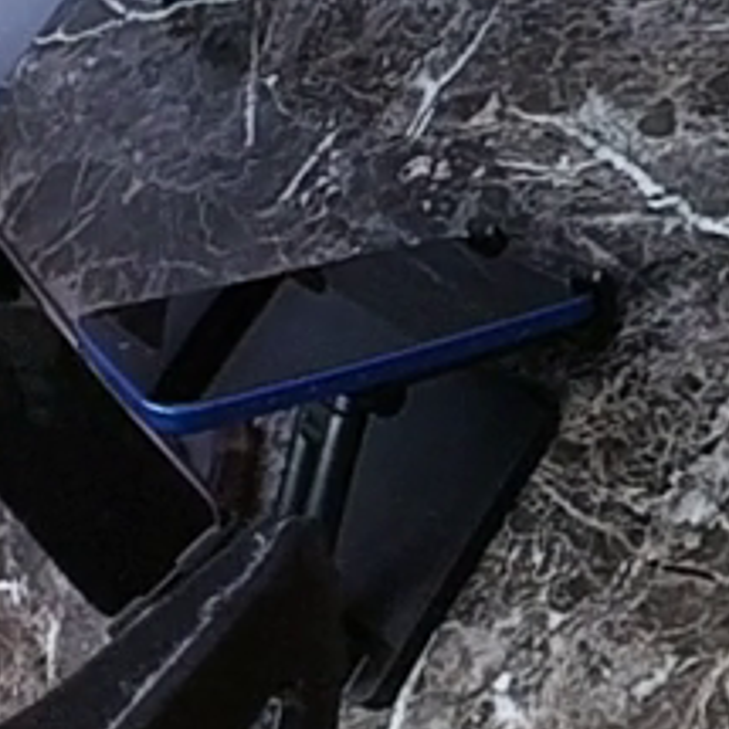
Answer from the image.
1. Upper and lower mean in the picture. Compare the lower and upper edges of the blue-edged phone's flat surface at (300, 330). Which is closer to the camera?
The lower edge
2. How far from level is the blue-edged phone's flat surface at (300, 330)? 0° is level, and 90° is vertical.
49°
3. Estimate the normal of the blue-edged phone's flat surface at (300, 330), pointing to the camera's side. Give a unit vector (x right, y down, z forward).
[0.01, -0.90, -0.43]
